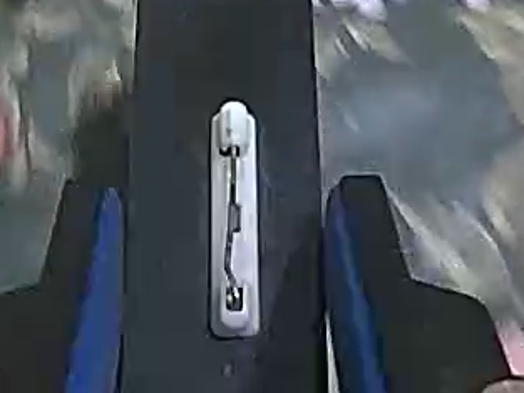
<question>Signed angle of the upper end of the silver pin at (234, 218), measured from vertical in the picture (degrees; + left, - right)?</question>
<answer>0</answer>
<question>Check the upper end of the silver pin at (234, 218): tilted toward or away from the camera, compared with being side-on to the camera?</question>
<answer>away from the camera</answer>
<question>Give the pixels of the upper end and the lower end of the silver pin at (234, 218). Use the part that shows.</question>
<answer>(234, 99) and (234, 337)</answer>
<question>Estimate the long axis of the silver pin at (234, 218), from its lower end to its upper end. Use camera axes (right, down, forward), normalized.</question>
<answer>[-0.02, -0.91, 0.40]</answer>
